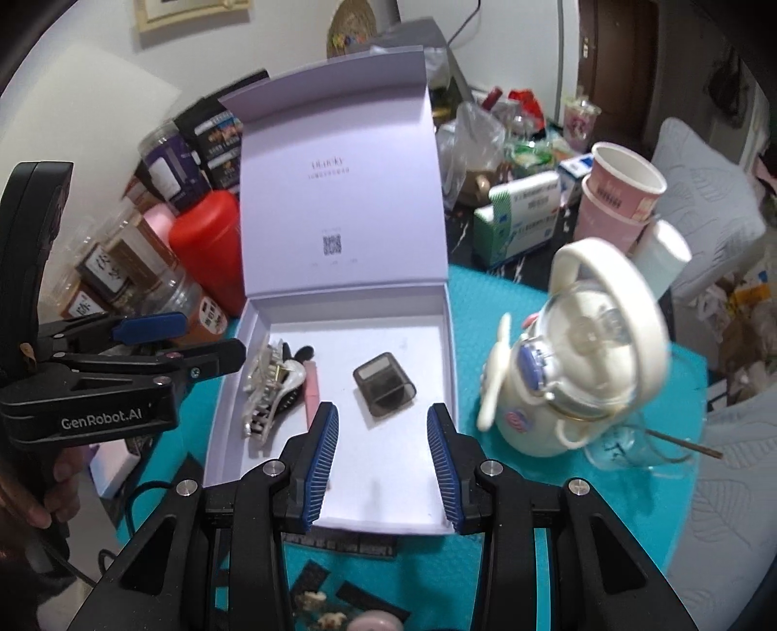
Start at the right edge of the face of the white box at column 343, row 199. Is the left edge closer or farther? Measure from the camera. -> farther
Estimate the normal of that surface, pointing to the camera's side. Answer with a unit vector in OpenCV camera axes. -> (-0.14, 0.15, -0.98)
